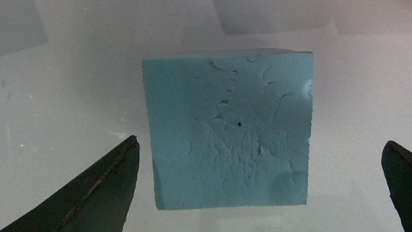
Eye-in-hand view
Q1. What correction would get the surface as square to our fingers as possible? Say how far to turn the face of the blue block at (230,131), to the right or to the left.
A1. Turn it to the left by 2 deg

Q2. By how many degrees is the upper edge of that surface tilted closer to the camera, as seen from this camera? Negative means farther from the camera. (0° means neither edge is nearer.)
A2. 17

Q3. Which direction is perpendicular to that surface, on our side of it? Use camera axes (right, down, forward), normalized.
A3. [-0.07, 0.24, -0.97]

